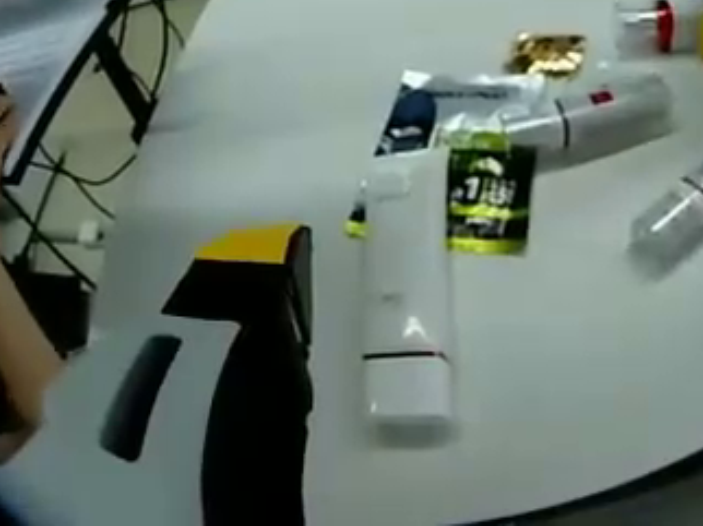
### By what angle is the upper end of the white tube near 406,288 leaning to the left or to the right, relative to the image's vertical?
1° left

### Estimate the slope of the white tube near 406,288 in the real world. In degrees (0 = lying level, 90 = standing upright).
4°

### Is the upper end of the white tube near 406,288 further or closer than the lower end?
further

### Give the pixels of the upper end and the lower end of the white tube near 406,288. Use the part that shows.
408,146 and 411,426

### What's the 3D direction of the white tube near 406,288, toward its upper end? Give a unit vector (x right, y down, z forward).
x=0.11, y=-0.85, z=0.51

